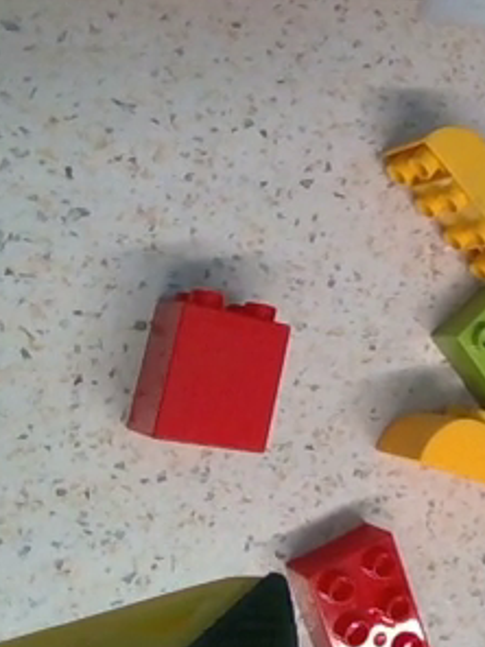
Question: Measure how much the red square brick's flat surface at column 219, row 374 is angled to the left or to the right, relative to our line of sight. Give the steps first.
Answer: Normal (right, down, forward): x=0.30, y=-0.02, z=-0.95
Result: Right by 16 degrees

